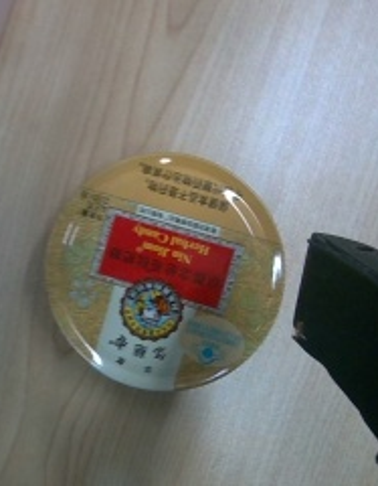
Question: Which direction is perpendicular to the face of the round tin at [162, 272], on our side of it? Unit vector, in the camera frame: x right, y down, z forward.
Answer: x=0.14, y=-0.01, z=-0.99

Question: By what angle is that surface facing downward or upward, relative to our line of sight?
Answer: down by 3 deg

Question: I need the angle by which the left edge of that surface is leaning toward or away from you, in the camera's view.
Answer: toward by 5 deg

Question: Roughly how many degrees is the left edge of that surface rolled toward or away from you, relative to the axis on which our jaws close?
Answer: away by 4 deg

